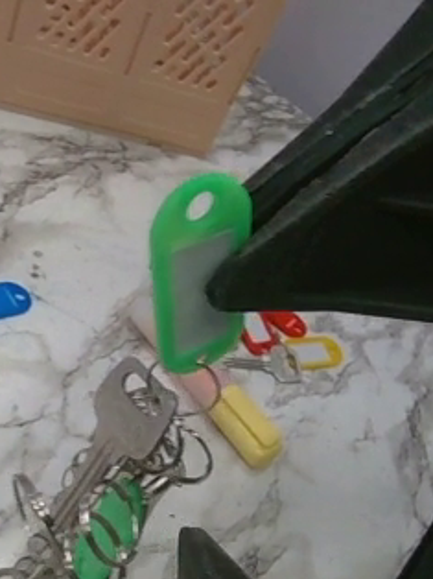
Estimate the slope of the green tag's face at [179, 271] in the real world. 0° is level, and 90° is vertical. 75°.
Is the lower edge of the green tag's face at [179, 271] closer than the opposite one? No.
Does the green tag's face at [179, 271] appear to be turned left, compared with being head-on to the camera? No.
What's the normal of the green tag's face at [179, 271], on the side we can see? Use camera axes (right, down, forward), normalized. [0.53, 0.53, -0.66]
